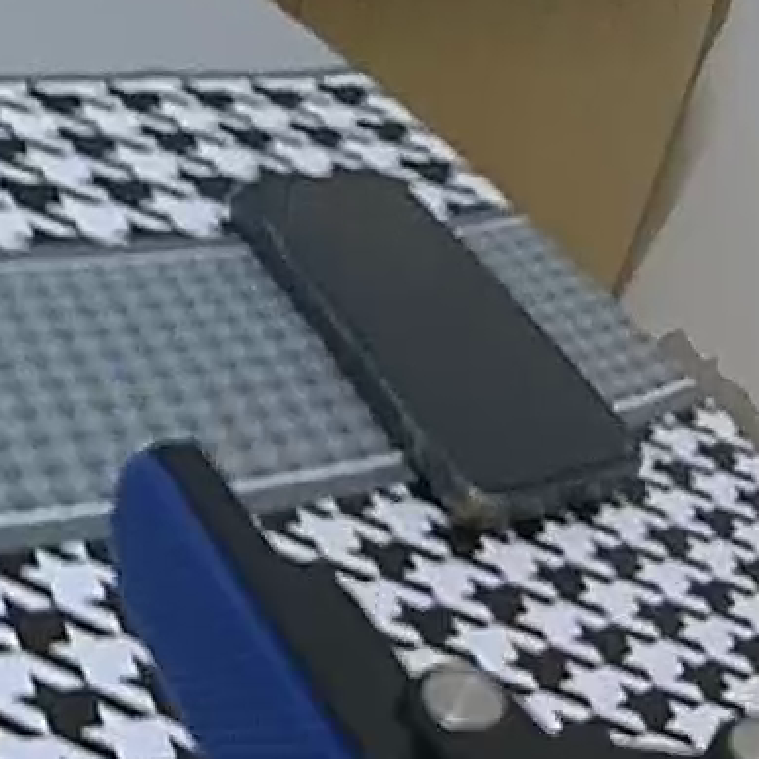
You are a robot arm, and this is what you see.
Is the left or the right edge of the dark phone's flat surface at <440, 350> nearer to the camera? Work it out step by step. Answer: Normal (right, down, forward): [0.31, -0.76, -0.56]
Result: the left edge
